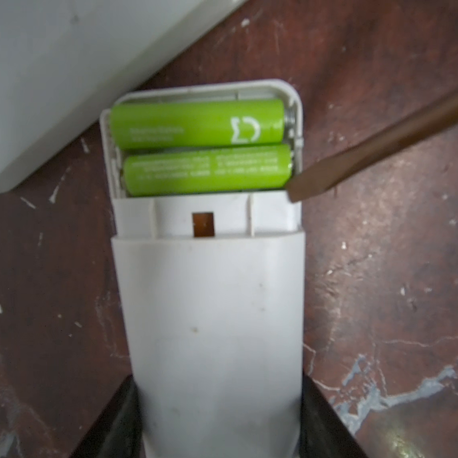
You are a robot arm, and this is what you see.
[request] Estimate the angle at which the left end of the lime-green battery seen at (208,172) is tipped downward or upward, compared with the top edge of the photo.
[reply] Downward by 4 degrees
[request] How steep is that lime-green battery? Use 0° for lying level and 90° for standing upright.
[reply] 3 degrees
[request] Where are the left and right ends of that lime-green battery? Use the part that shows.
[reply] (123,178) and (292,166)
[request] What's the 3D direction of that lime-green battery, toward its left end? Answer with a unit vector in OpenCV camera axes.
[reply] (-1.00, 0.05, 0.04)
